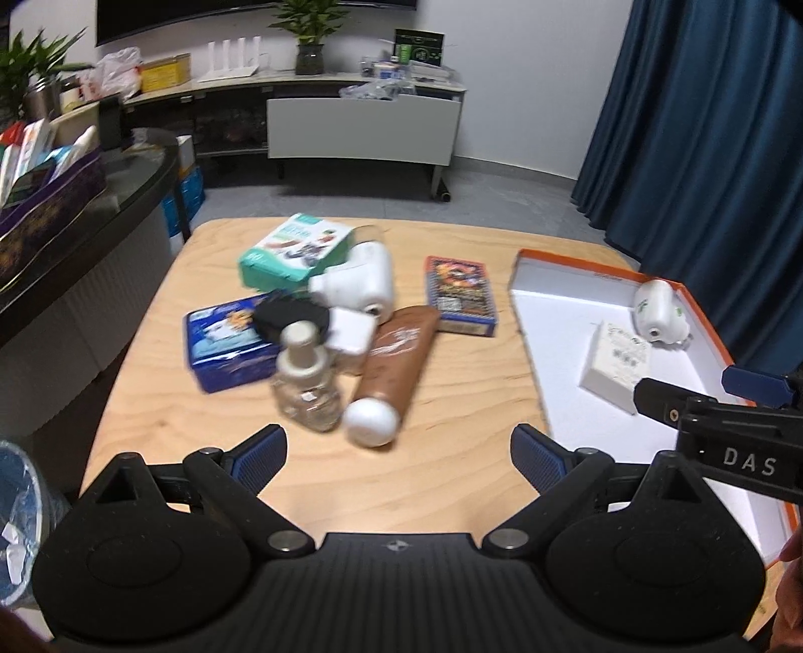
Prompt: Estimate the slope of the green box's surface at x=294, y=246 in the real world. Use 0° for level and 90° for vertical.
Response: 1°

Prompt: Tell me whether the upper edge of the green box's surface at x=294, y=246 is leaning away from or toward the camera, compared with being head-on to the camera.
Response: away

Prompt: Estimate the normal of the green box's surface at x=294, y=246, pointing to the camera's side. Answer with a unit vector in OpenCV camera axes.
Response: [0.12, -0.71, -0.70]

